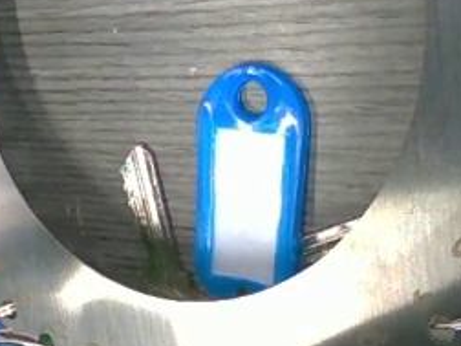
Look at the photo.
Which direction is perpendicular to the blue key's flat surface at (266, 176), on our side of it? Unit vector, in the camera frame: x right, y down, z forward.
[-0.39, 0.23, -0.89]
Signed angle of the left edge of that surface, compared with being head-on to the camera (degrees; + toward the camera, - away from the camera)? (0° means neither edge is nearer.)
-21
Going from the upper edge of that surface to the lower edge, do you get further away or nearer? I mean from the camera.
further away
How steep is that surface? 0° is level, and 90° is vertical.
6°
